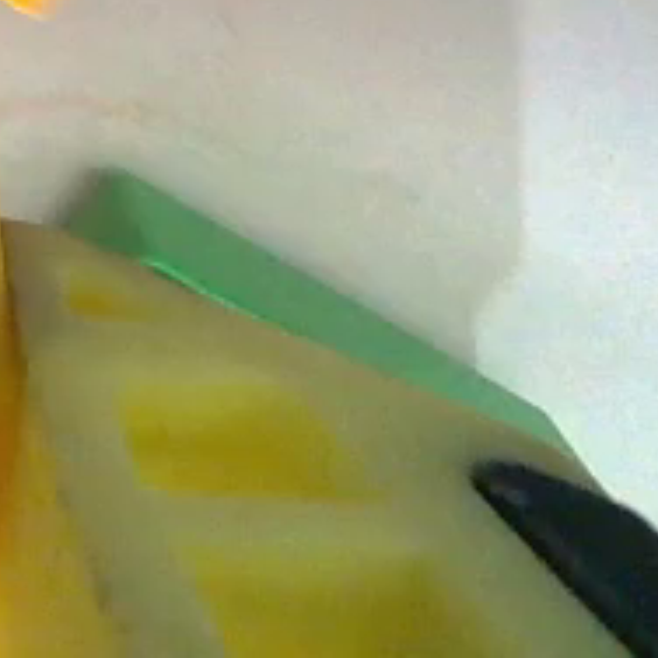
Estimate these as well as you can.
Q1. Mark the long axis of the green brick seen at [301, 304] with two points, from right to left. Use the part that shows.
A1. [568, 438] and [75, 190]

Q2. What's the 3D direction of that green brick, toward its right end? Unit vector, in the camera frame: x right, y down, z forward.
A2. [0.70, 0.32, 0.64]

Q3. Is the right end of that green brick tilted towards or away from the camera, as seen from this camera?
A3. Away

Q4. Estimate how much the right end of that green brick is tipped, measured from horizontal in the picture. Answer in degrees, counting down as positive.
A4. 27

